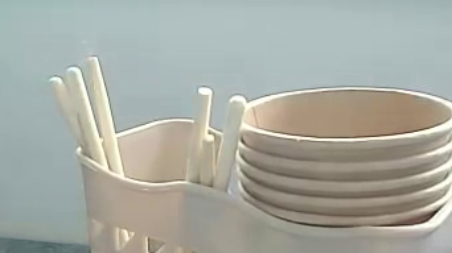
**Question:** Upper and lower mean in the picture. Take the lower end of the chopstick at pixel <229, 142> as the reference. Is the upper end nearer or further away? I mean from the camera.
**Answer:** nearer

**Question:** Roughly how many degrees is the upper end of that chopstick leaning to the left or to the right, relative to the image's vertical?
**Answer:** 11° right

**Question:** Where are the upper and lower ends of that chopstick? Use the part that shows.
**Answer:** <238, 95> and <219, 189>

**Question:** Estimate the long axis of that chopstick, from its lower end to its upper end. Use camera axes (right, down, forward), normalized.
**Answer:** (0.16, -0.83, -0.53)

